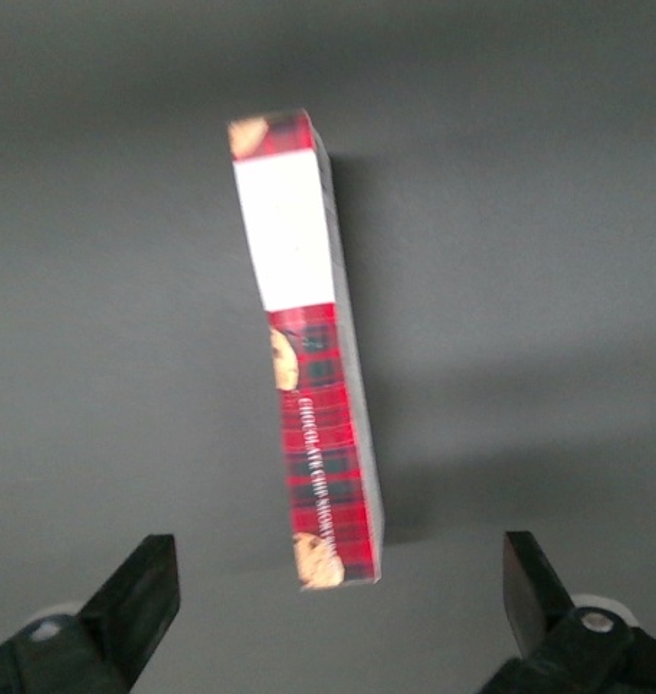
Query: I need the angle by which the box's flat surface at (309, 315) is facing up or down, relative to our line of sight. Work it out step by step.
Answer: Normal (right, down, forward): [-0.10, 0.09, -0.99]
Result: Down by 2 degrees
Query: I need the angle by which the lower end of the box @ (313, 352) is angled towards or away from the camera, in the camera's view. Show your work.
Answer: Ends: lower (350, 586); upper (277, 113)
Axis, upper to lower (right, down, forward): [0.15, 0.99, 0.07]
Result: Away by 5 degrees
